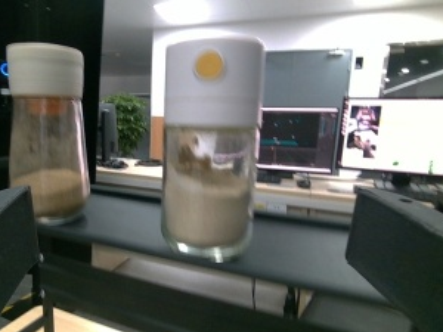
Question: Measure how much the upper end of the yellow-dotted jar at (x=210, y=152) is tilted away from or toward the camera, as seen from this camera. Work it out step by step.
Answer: Ends: upper (x=212, y=37); lower (x=208, y=261)
Axis, lower to upper (right, down, forward): (0.02, -0.99, -0.11)
Result: 5 deg toward.

